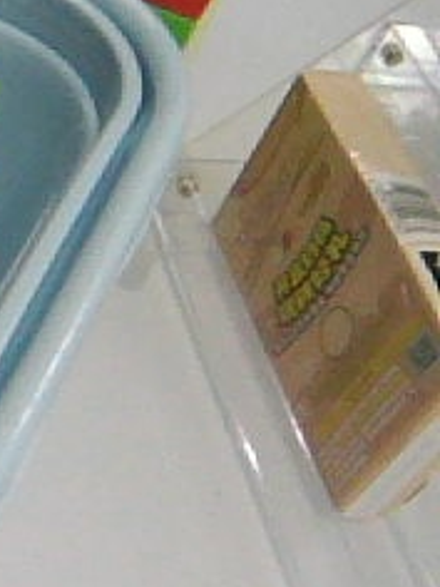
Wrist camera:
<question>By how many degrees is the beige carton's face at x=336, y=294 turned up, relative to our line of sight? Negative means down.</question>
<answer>8</answer>
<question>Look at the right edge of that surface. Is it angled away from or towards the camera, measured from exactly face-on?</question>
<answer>Towards the camera.</answer>
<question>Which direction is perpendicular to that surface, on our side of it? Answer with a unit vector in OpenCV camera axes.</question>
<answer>(-0.87, -0.07, -0.50)</answer>
